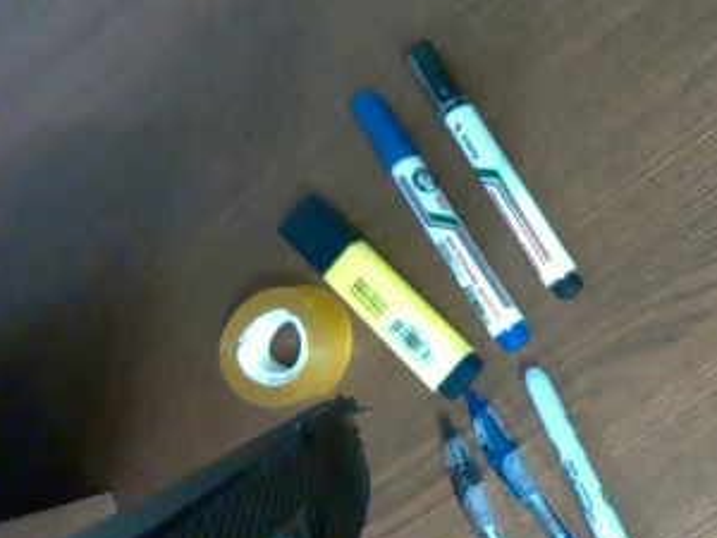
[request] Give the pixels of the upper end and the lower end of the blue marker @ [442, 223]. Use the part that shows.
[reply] [360, 94] and [521, 347]
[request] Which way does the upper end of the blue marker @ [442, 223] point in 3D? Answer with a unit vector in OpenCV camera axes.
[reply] [-0.47, -0.83, 0.30]
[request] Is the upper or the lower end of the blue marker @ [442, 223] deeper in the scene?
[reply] The upper end.
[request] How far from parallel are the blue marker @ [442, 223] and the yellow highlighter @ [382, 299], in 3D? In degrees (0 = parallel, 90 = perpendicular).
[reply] 13 deg.
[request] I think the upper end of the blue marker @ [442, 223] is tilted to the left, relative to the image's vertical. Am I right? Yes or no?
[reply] Yes.
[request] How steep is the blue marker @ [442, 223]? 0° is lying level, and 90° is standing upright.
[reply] 0 deg.
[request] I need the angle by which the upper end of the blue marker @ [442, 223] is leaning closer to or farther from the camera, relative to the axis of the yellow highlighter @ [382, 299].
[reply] Closer to the camera by 3 deg.
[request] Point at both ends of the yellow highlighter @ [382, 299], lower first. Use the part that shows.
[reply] [469, 386] and [291, 208]
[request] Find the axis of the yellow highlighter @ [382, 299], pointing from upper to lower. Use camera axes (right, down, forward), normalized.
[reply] [0.62, 0.69, -0.38]
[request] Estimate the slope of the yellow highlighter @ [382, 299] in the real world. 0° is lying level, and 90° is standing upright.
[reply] 2 deg.
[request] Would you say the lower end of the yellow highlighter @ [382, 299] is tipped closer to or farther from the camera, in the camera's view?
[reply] Closer to the camera.
